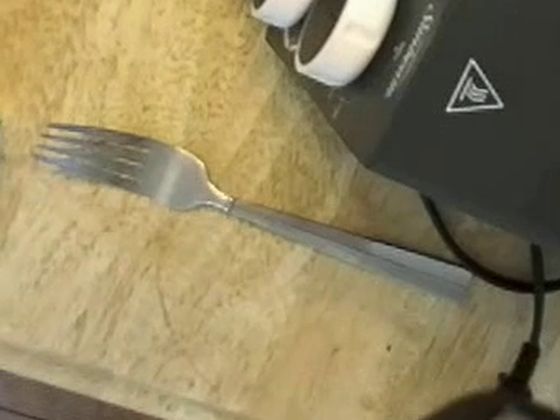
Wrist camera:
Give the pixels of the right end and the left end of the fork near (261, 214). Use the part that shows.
(467, 293) and (42, 130)
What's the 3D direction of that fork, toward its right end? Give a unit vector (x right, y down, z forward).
[0.92, 0.36, 0.17]
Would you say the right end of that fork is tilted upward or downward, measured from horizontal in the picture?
Downward
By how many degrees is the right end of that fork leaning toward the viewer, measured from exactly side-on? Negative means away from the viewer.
-9
